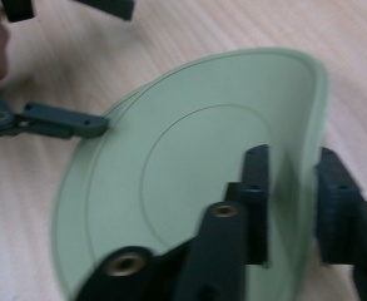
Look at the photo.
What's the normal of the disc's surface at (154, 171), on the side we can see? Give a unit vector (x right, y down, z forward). (-0.44, -0.31, -0.85)
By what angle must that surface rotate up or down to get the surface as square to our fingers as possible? Turn it 36 degrees down.
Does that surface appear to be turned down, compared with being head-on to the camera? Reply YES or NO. NO
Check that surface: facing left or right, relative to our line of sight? Left.
